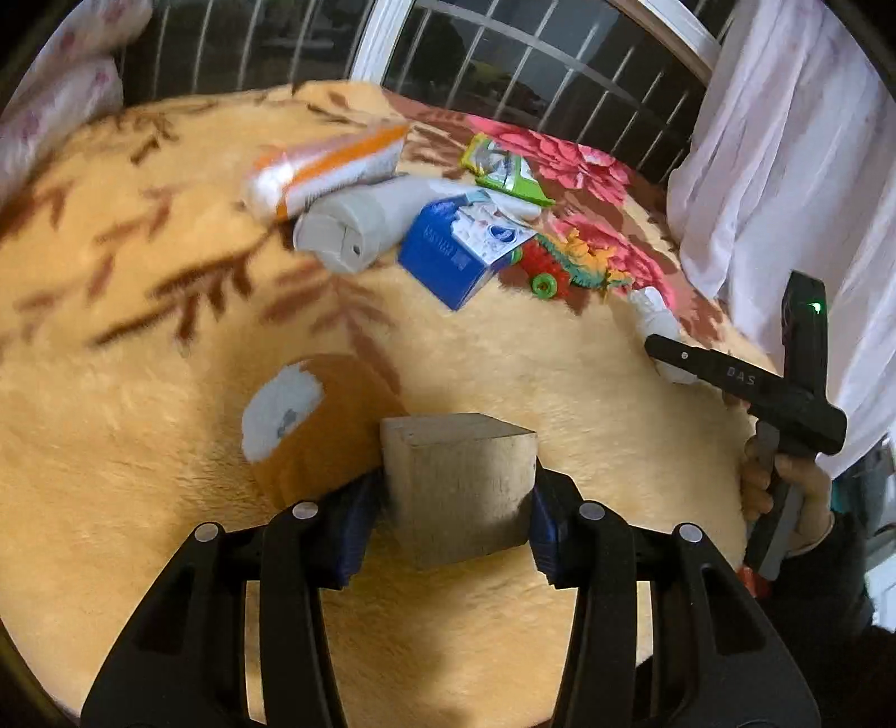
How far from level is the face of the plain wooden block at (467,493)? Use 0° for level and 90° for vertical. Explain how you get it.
Normal (right, down, forward): x=0.29, y=0.00, z=-0.96
Up: x=0.35, y=-0.55, z=-0.76
Result: 34 degrees
